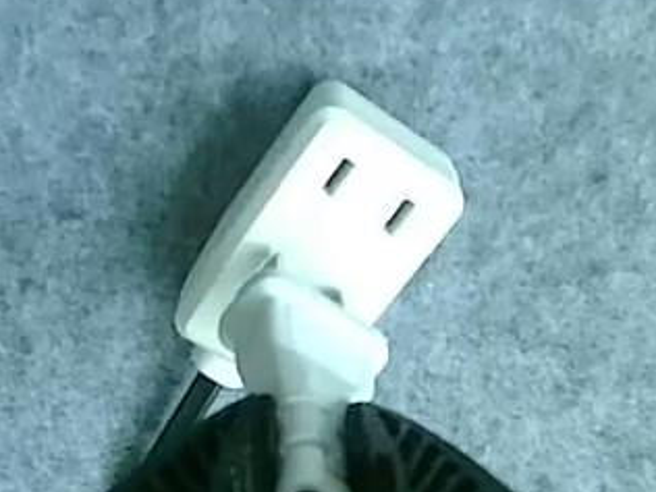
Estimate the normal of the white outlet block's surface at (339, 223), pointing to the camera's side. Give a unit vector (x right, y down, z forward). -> (-0.01, 0.40, -0.92)
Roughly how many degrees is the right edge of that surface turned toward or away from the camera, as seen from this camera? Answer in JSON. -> {"direction": "none", "degrees": 0}
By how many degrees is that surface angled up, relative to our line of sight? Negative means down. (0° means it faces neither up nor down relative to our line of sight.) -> -22
